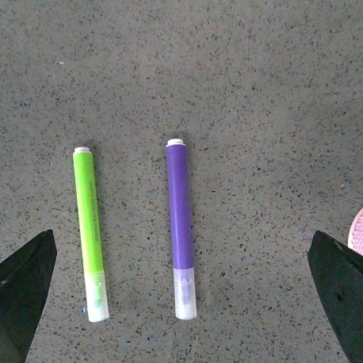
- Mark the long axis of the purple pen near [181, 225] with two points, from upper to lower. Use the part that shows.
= [175, 138] and [187, 319]
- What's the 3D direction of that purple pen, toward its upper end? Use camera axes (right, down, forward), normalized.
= (-0.06, -0.99, 0.12)
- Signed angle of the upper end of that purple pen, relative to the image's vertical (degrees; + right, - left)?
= -4
